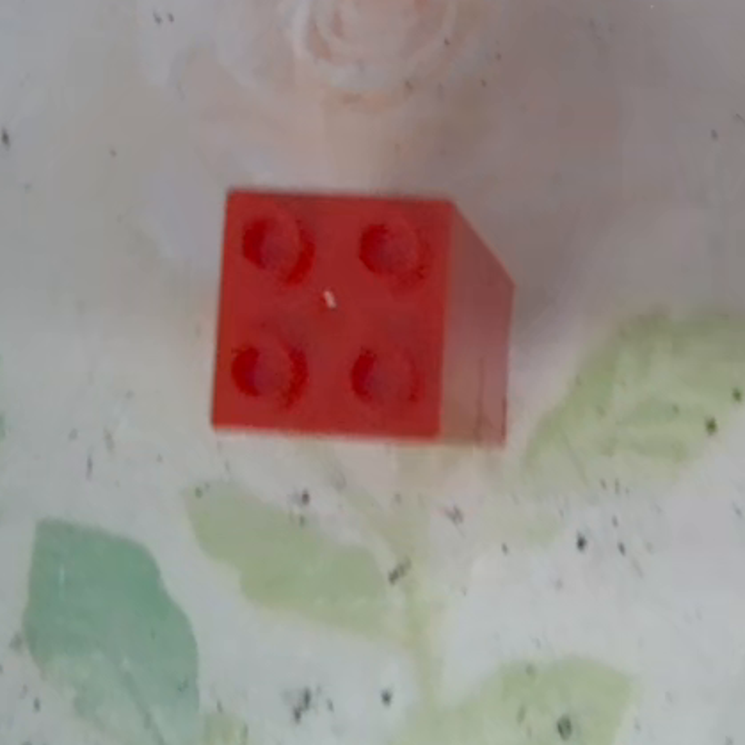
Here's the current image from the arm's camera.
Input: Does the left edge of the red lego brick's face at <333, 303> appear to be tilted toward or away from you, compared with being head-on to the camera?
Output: Away
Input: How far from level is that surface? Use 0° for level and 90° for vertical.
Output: 2 degrees
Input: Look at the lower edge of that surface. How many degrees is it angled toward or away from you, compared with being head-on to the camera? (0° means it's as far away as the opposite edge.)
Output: Toward by 4 degrees
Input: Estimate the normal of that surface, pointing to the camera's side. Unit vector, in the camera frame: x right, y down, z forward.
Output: x=-0.21, y=-0.02, z=-0.98
